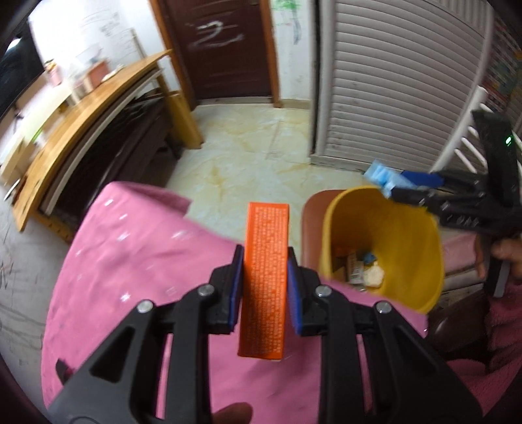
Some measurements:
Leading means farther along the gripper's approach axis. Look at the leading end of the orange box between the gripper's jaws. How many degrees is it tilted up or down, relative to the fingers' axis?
Up by 50°

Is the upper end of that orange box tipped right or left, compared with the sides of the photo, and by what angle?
Right by 4°

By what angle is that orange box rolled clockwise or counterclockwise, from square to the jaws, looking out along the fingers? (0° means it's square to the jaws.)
Clockwise by 5°

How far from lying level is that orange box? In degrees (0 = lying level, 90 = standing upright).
5°

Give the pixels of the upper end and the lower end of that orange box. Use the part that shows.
(270, 202) and (259, 359)

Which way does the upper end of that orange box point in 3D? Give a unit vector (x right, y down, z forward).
[0.07, -0.92, 0.39]

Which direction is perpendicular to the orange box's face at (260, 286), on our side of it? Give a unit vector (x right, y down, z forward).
[-0.01, -0.39, -0.92]

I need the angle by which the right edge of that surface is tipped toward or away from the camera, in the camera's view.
Toward the camera by 1°

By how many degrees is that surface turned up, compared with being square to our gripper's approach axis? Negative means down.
40

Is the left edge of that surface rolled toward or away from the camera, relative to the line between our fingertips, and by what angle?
Away from the camera by 1°

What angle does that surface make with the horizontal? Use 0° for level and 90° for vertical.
8°

